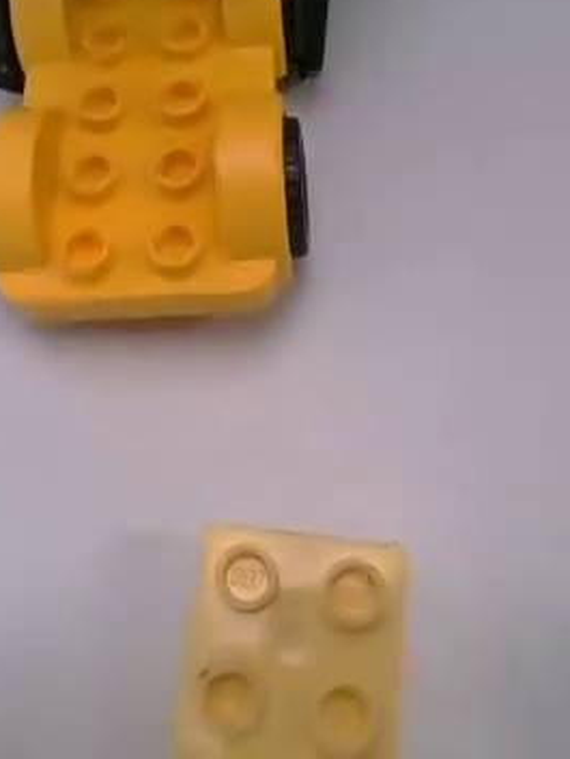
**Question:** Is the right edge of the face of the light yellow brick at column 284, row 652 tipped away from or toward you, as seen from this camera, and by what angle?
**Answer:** 1° toward

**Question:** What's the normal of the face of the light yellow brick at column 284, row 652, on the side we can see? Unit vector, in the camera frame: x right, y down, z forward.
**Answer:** (-0.02, -0.19, -0.98)

